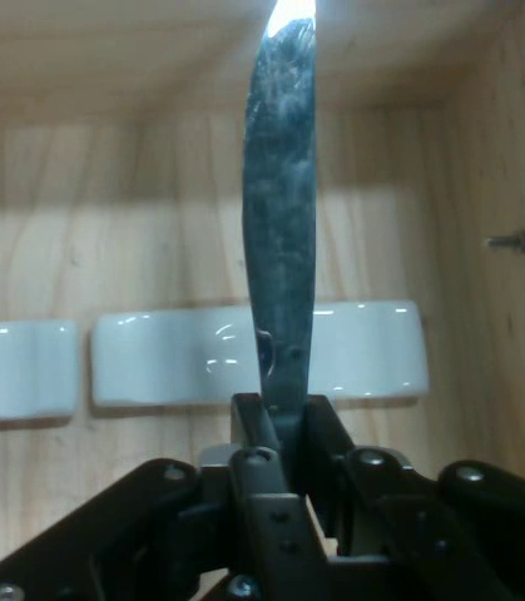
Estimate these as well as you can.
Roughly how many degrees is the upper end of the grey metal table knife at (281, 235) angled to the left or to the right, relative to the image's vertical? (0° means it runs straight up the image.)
left by 1°

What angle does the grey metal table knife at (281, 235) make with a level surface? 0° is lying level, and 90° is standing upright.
24°

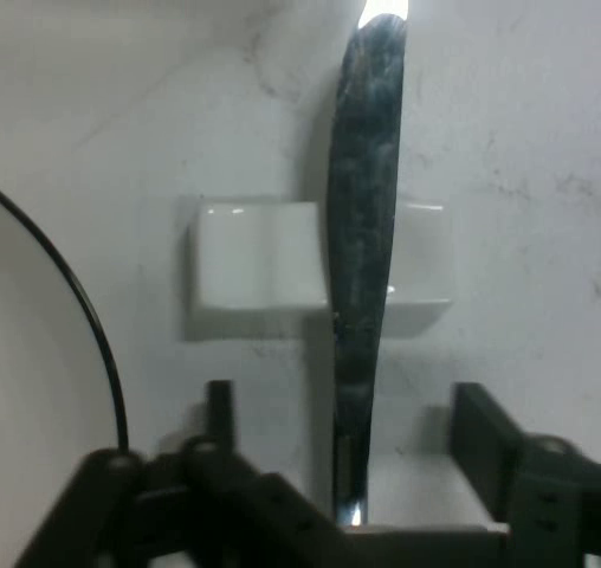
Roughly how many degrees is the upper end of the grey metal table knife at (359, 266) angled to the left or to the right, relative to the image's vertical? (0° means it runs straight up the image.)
right by 2°

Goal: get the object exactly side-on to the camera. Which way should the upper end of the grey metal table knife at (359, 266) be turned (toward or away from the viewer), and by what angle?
turn it toward the viewer by 5°

